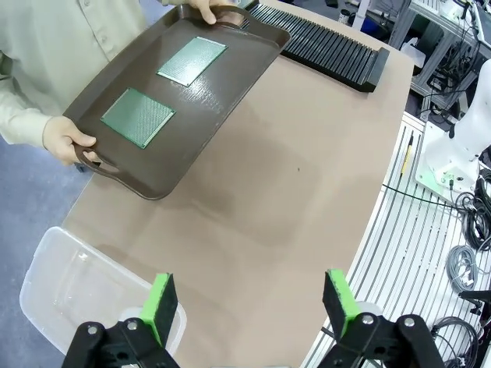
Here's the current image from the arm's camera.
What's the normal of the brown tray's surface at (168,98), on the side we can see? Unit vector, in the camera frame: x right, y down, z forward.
(-0.05, -0.38, -0.92)
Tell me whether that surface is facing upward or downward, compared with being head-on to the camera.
Up.
